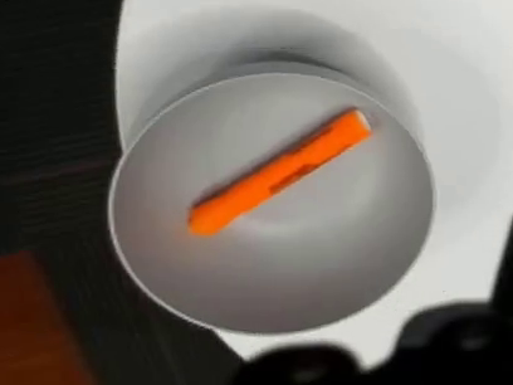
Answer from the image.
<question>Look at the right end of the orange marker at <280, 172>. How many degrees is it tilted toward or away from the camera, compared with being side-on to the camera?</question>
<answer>18 deg toward</answer>
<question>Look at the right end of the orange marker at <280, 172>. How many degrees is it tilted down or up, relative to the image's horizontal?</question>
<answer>32 deg up</answer>
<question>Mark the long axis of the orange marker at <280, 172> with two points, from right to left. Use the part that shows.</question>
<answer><365, 120> and <189, 229></answer>
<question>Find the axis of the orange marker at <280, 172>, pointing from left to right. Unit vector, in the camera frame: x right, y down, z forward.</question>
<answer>[0.79, -0.52, -0.33]</answer>
